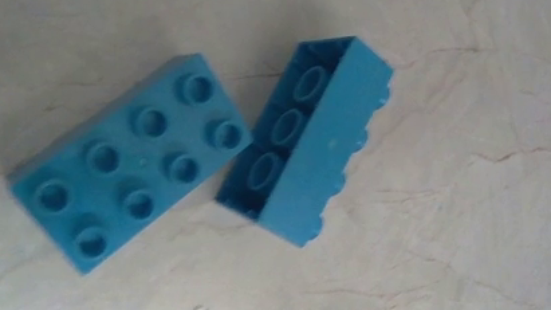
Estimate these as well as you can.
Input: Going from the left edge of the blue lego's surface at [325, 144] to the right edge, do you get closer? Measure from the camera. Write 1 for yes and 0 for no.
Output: 0
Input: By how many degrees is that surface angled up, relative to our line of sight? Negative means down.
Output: -7
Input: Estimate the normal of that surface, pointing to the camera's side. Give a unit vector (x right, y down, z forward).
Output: (0.49, 0.12, -0.86)
